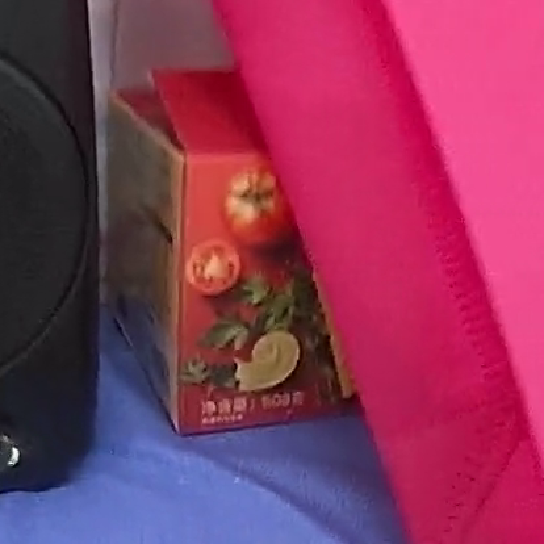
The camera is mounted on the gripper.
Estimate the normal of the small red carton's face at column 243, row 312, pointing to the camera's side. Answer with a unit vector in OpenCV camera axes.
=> (0.32, 0.37, -0.87)
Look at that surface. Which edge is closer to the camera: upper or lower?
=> upper
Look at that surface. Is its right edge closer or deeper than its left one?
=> deeper
